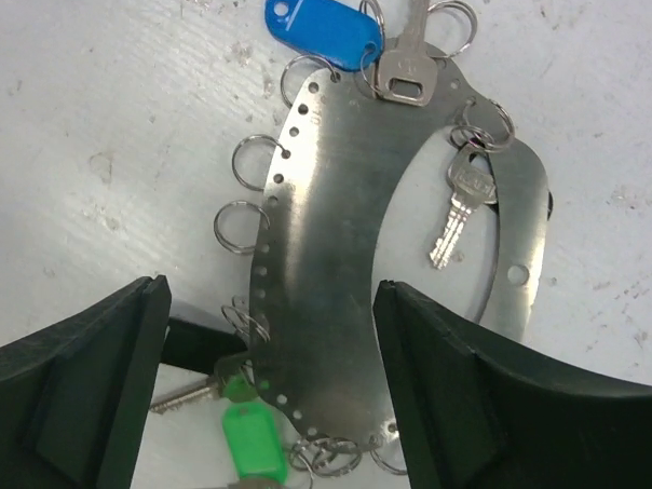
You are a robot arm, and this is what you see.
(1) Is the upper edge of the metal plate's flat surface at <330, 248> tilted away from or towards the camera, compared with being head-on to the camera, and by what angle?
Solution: towards the camera by 7 degrees
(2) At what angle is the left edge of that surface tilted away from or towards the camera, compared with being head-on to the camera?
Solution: towards the camera by 7 degrees
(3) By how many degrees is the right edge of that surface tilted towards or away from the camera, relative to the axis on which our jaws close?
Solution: away from the camera by 1 degree
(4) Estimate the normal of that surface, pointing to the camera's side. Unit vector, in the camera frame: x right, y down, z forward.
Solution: (0.11, 0.11, -0.99)
